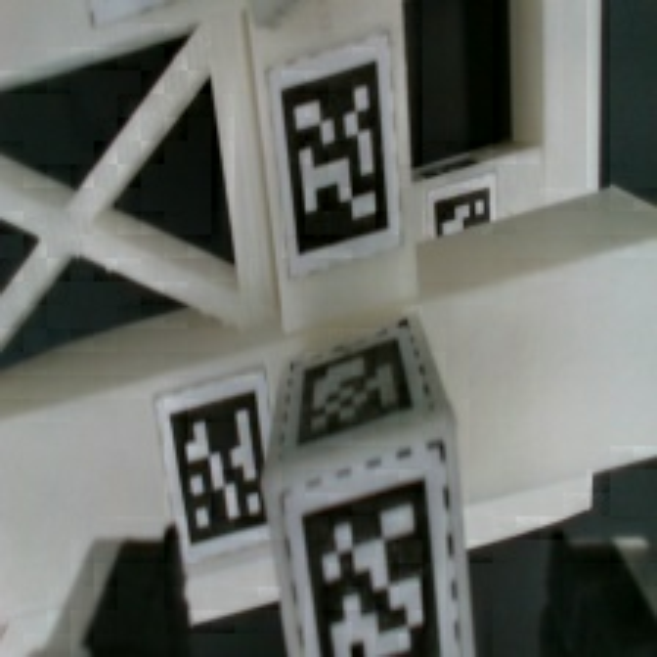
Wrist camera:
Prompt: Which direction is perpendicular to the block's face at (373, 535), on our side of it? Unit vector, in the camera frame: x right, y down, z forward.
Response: x=0.00, y=0.30, z=-0.96

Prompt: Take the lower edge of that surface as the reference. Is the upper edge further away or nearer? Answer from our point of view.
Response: nearer

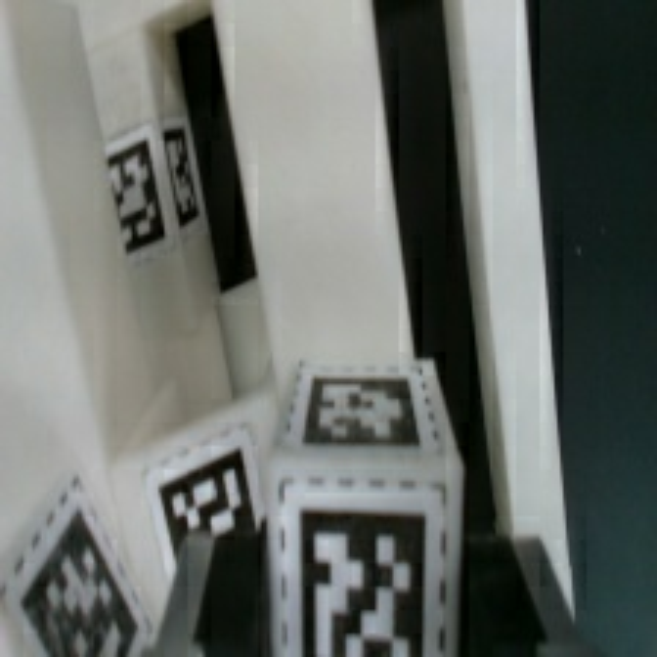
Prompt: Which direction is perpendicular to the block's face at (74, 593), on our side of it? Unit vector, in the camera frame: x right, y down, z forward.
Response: x=0.82, y=-0.55, z=-0.16

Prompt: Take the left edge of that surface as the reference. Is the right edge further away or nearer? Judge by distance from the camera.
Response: further away

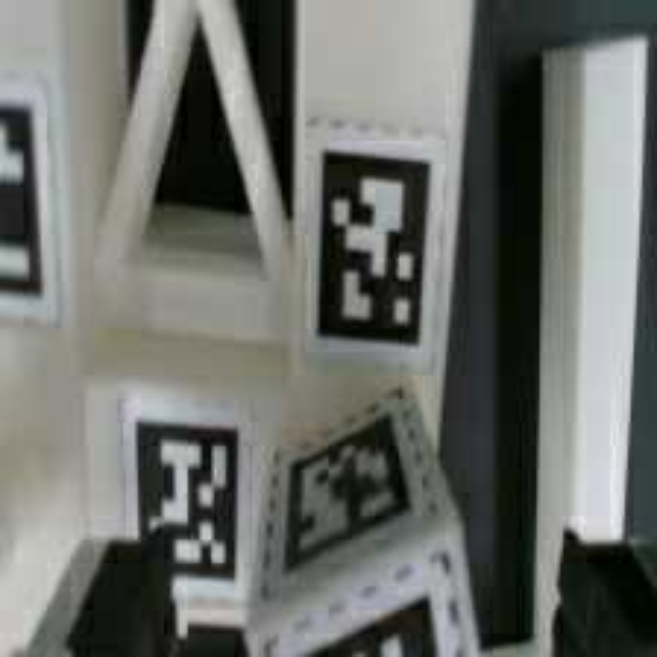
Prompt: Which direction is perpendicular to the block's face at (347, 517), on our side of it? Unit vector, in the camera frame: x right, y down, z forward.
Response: x=-0.30, y=-0.90, z=-0.30

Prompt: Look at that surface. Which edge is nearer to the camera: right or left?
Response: the right edge

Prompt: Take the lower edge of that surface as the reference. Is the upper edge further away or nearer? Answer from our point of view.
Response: further away

